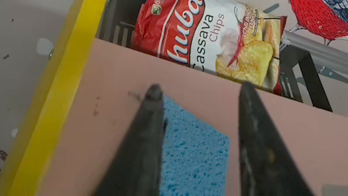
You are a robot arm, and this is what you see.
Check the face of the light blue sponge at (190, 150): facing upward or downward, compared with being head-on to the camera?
upward

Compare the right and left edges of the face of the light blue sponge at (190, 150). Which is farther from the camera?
the right edge

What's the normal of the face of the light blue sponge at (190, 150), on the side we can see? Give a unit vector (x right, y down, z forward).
(0.42, -0.69, -0.59)

